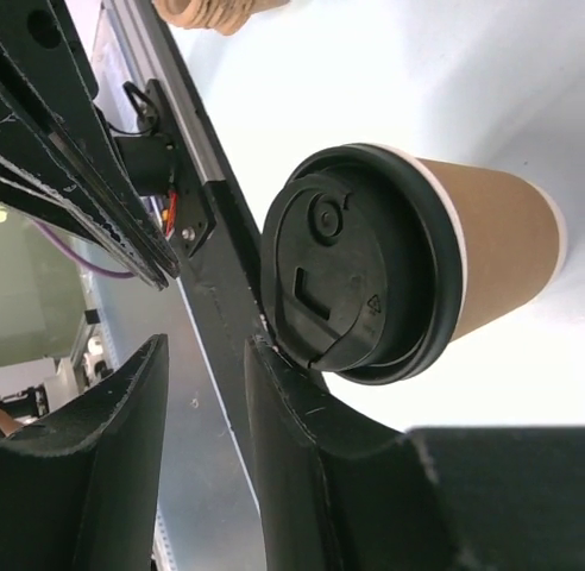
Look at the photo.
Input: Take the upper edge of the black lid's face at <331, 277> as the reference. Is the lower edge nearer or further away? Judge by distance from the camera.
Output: further away
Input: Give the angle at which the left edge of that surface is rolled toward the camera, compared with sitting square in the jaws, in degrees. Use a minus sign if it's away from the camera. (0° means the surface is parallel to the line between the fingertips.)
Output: -60
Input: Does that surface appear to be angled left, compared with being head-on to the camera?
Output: yes
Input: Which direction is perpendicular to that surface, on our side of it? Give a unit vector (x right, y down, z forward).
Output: x=-0.78, y=0.13, z=-0.61
